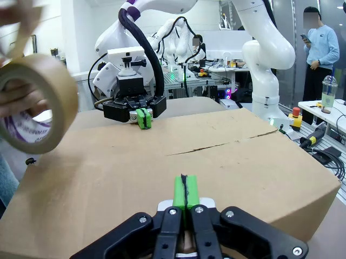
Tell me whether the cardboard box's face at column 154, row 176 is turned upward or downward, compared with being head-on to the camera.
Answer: Up.
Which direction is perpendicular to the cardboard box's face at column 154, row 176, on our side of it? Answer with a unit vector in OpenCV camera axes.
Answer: x=-0.05, y=-0.92, z=-0.40
